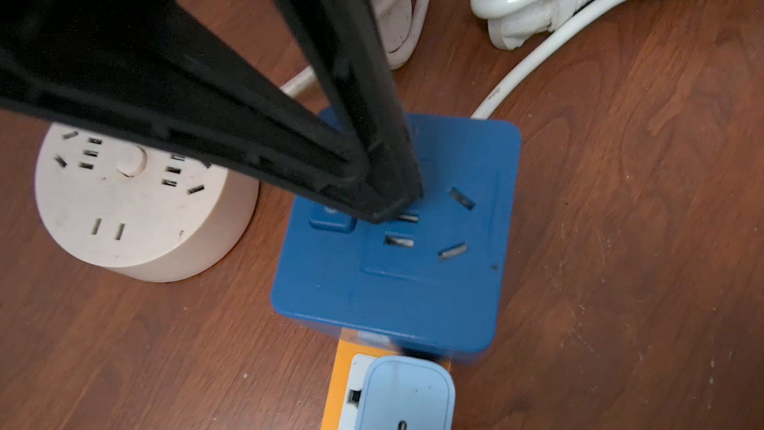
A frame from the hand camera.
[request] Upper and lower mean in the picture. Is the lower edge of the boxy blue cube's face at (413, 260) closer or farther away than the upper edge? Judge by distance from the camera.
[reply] closer
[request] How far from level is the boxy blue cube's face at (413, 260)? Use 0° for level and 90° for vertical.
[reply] 6°
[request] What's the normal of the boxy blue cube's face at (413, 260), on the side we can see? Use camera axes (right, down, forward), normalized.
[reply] x=-0.18, y=-0.47, z=-0.86
